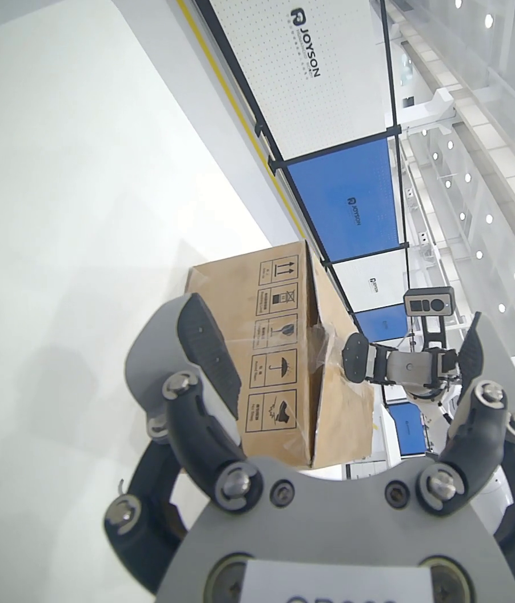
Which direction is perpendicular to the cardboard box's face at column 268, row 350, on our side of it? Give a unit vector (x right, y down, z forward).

(-0.48, -0.45, -0.75)

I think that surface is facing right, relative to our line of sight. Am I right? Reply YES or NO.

NO

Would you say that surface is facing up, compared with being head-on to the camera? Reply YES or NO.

YES

